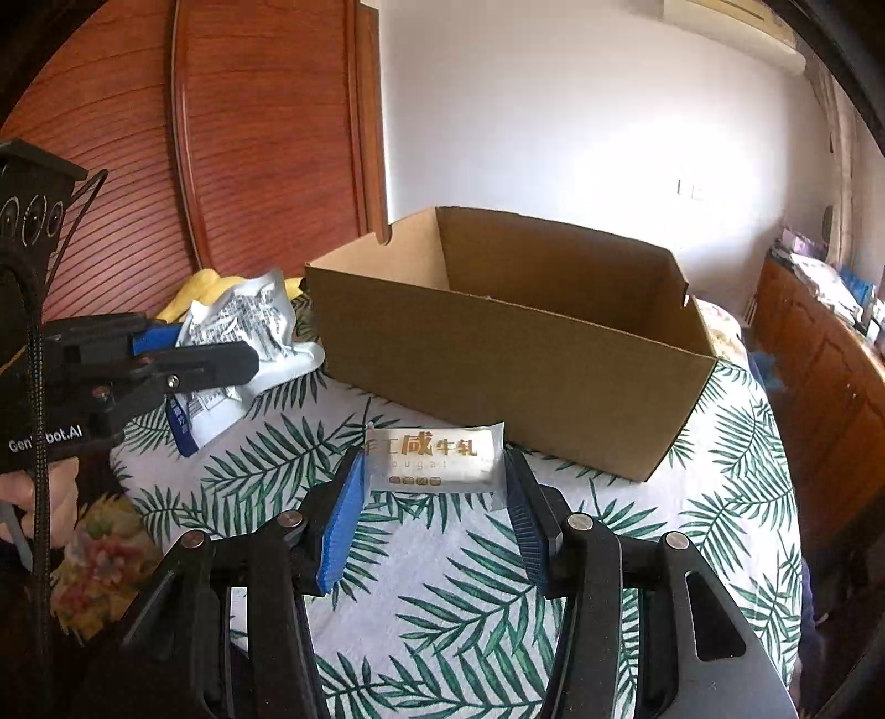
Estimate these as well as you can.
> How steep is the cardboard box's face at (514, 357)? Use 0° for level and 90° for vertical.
87°
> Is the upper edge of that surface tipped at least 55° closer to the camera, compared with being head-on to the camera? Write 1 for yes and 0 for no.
0
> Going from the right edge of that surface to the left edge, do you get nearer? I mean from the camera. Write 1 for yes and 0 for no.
0
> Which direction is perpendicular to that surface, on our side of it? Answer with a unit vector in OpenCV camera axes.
(-0.44, 0.58, -0.69)
